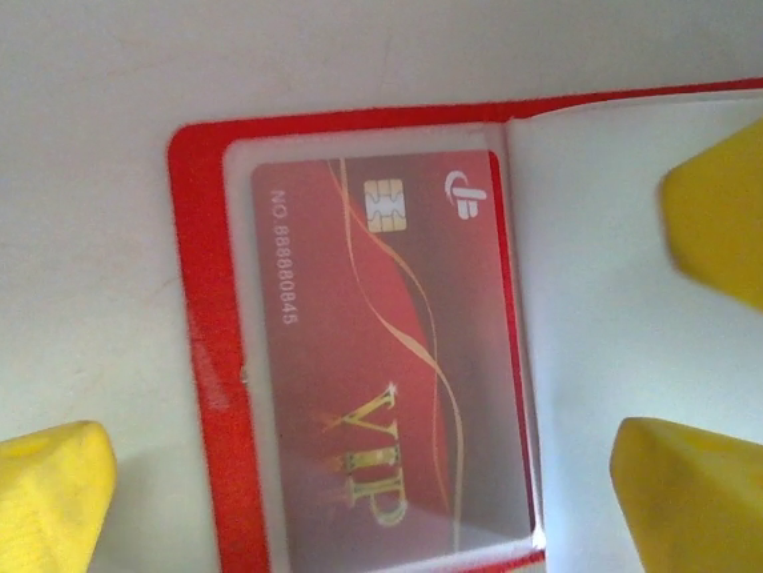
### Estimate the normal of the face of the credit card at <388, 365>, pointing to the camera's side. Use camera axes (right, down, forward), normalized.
x=0.17, y=0.02, z=-0.98

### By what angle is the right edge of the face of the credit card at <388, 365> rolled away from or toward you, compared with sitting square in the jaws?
8° away

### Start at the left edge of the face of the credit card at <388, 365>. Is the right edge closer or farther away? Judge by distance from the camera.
Farther away

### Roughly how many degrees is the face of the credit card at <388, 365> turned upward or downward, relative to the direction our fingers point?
28° up

